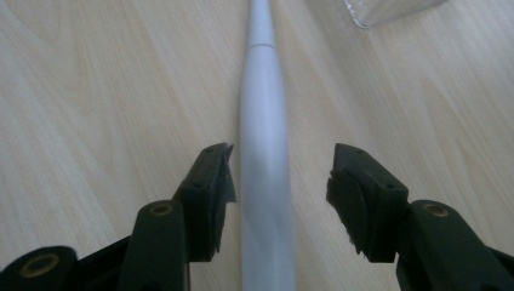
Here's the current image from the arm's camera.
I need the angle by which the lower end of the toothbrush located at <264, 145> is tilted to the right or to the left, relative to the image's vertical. Right by 2 degrees
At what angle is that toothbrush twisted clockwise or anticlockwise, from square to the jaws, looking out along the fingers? Anticlockwise by 2 degrees
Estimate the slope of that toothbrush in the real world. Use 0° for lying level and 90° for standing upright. 5 degrees
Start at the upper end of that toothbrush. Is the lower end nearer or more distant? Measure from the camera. Nearer
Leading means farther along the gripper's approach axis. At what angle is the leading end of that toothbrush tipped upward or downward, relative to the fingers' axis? Up by 61 degrees
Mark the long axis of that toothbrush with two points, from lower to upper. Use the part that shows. <268, 290> and <260, 0>
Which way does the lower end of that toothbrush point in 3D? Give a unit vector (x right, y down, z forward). (0.02, 0.98, -0.20)
